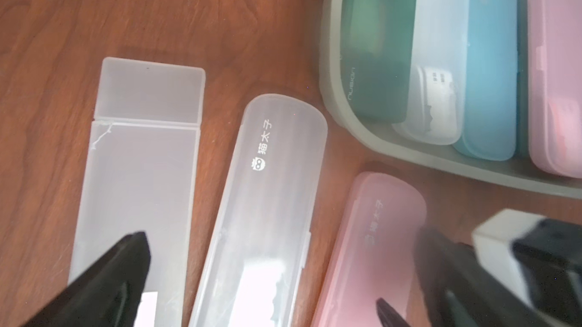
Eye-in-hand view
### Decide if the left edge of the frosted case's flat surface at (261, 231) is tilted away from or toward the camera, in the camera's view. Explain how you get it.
Normal (right, down, forward): [0.27, 0.15, -0.95]
Result: toward

